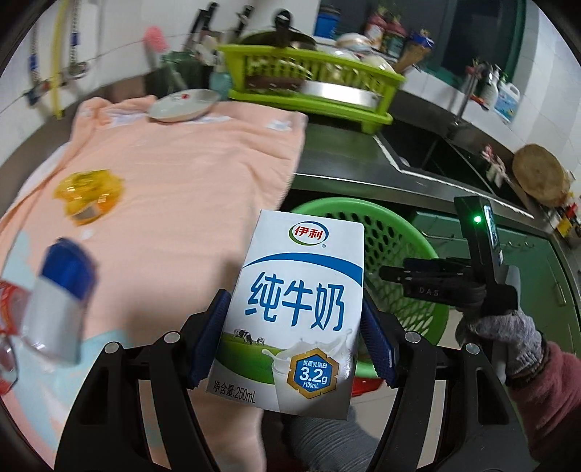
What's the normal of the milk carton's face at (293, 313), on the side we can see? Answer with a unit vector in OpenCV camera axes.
(-0.04, -0.59, -0.80)

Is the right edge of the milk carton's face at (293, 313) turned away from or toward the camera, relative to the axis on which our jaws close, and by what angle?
3° toward

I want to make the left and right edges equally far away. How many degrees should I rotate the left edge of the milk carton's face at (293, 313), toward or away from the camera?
turn it 2° toward the camera

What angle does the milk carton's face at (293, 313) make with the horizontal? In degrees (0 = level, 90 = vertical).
11°

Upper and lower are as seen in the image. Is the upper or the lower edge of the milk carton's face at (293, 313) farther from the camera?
upper

